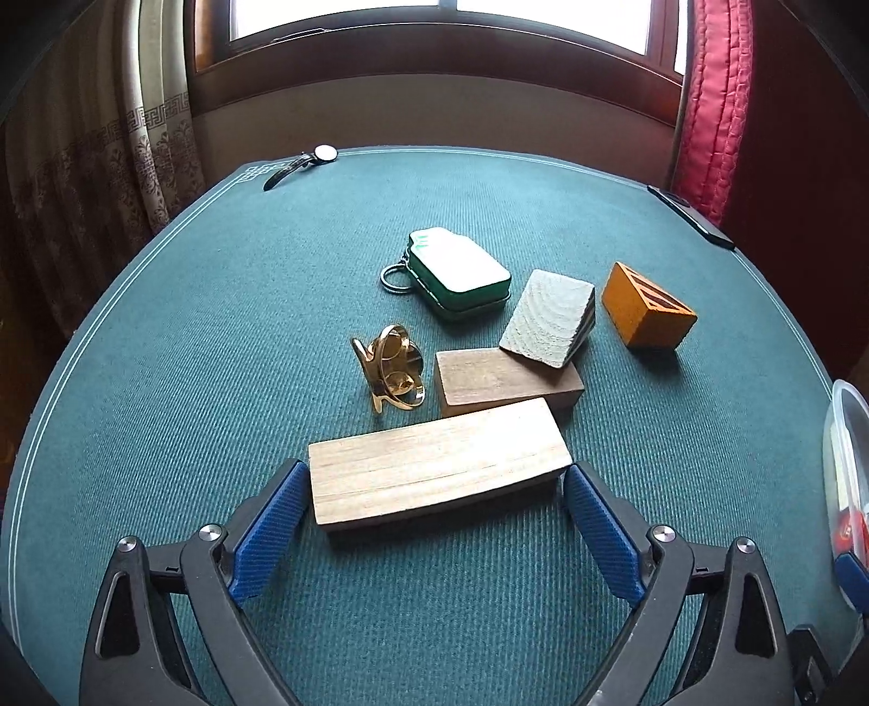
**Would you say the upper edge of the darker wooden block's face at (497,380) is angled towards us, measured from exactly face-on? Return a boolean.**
false

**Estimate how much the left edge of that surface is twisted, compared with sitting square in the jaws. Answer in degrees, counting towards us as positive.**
2

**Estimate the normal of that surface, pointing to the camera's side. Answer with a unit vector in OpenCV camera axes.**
(0.05, -0.64, -0.77)

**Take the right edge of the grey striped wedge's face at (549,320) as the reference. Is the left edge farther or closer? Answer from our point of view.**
farther

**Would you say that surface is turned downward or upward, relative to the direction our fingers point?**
upward

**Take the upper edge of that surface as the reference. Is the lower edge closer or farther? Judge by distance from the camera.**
closer

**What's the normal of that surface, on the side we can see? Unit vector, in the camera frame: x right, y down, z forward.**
(-0.43, -0.36, -0.83)

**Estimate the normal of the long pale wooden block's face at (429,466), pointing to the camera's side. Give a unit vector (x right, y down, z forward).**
(0.05, -0.63, -0.77)

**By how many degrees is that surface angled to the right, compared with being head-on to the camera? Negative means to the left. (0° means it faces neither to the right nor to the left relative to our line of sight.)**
2

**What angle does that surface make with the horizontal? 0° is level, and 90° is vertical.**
2°

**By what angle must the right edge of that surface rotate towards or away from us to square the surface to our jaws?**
turn it 2° towards us

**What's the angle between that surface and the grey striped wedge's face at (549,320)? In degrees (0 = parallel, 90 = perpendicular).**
32°

